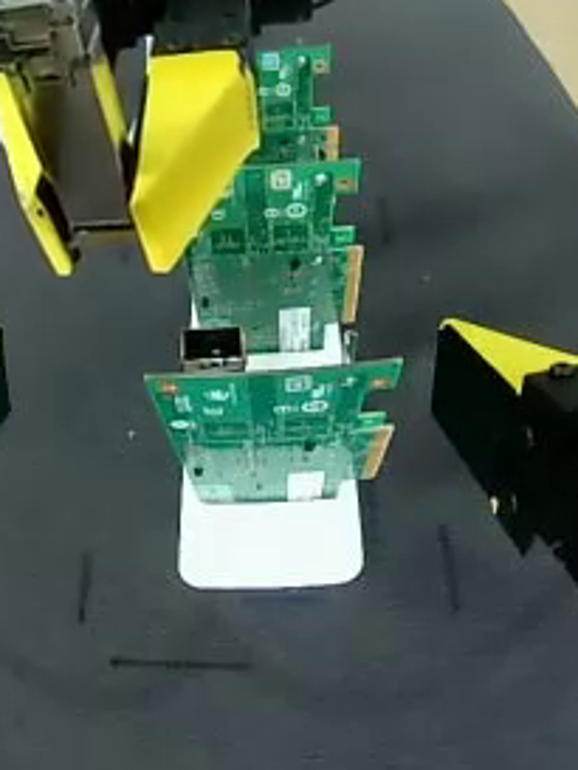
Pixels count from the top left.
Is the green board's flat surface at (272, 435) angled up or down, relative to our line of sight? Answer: Down.
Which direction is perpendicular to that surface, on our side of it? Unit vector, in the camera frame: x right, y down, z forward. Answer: [0.06, 0.88, -0.47]
